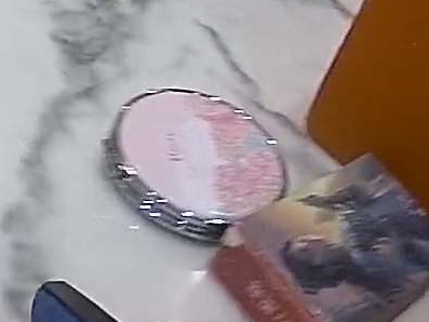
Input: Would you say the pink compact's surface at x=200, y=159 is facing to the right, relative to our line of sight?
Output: yes
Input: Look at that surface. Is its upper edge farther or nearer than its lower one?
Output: farther
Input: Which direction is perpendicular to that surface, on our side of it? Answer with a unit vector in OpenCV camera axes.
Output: [0.35, -0.69, -0.63]
